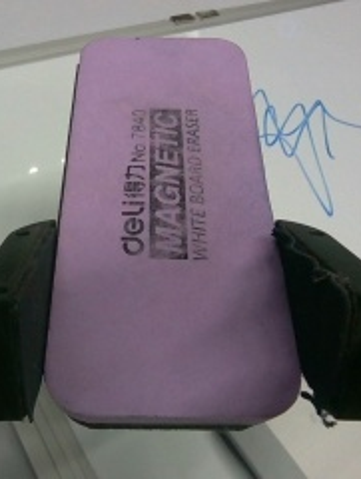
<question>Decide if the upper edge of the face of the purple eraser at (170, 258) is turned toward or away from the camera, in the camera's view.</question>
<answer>Away.</answer>
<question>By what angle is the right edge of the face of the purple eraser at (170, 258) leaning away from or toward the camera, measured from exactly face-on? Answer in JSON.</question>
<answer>{"direction": "away", "degrees": 7}</answer>
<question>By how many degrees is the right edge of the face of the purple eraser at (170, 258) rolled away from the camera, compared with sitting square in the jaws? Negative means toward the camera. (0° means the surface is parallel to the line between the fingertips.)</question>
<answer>1</answer>
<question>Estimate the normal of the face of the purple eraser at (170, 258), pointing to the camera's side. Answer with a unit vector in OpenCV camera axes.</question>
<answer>x=0.14, y=-0.43, z=-0.89</answer>
